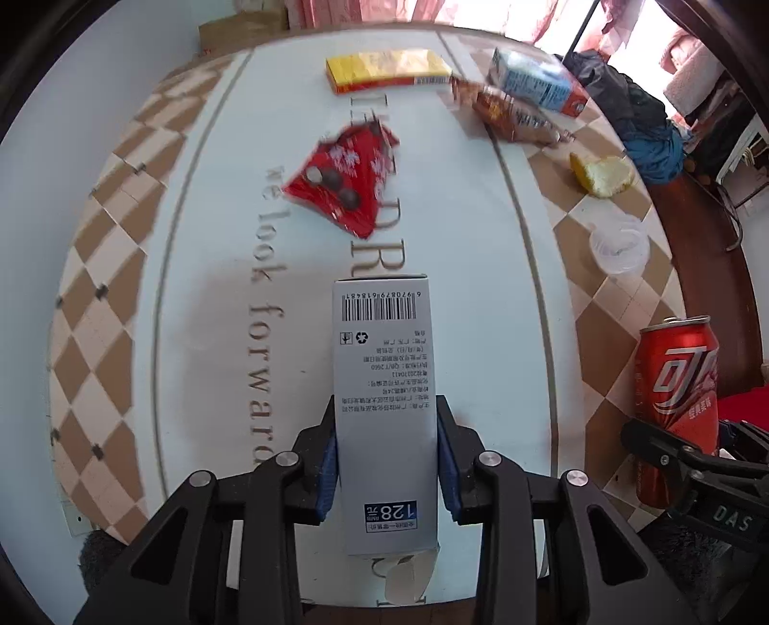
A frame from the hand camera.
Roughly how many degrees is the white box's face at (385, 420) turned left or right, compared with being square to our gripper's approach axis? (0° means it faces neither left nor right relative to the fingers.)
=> 4 degrees right
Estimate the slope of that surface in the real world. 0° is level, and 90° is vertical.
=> 3 degrees
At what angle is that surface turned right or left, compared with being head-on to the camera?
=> 4 degrees right
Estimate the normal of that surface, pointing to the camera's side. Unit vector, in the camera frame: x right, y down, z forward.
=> (0.06, -0.24, -0.97)
